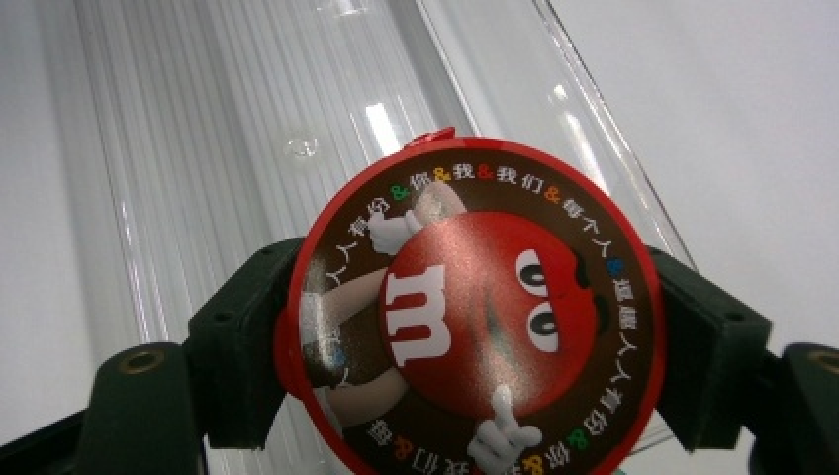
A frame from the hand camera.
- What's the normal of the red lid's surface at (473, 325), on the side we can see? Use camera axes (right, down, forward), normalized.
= x=0.01, y=-0.12, z=-0.99
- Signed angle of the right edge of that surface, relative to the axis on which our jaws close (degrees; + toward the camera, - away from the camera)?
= 0
